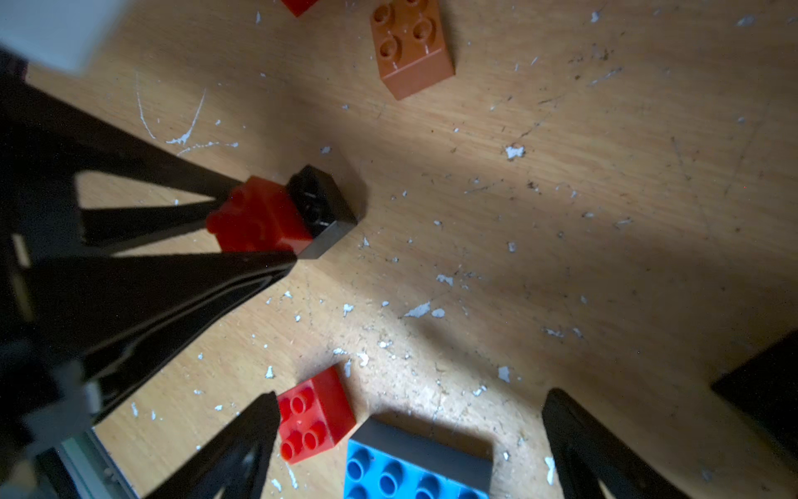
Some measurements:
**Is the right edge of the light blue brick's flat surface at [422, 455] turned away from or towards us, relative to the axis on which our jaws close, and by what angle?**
5° away.

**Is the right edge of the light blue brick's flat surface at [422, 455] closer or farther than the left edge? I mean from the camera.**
Farther.

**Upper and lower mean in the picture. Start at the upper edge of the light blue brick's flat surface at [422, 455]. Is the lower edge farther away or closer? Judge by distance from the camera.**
Closer.

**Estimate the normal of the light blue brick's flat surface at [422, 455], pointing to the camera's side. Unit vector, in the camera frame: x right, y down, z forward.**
(0.09, -1.00, -0.02)

